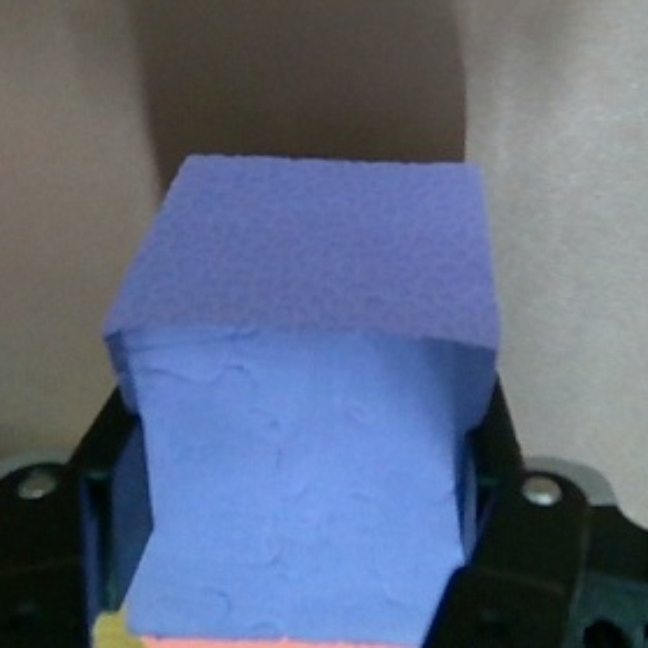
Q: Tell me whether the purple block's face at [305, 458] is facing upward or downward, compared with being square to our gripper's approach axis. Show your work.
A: Normal (right, down, forward): [-0.06, 0.54, -0.84]
Fingers: [0.05, -0.32, 0.94]
Result: Downward.
